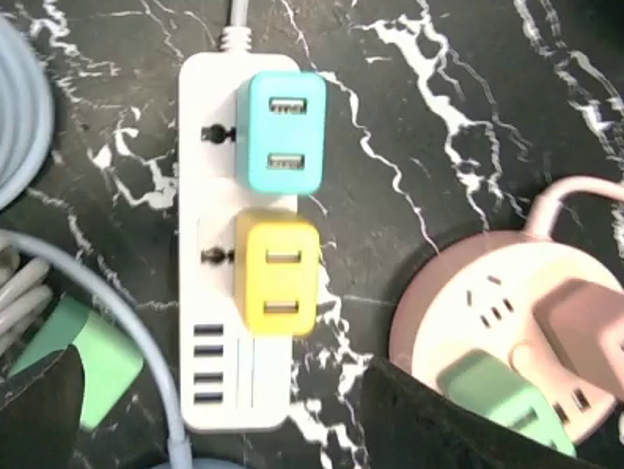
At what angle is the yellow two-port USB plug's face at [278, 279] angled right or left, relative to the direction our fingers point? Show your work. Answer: Normal (right, down, forward): x=0.21, y=0.15, z=-0.97
Fingers: x=-0.08, y=-0.71, z=0.70
Result: right by 6°
